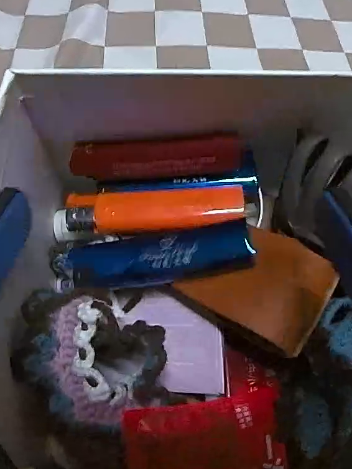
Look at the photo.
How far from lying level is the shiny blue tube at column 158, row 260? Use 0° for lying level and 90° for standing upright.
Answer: 11°
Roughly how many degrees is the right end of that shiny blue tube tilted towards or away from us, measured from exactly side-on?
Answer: 8° towards us
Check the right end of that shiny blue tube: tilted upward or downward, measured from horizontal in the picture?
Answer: Upward
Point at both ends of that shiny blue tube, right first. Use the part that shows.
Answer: column 253, row 240 and column 62, row 272
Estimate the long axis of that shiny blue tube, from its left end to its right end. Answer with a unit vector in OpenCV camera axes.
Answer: x=0.98, y=-0.19, z=-0.08
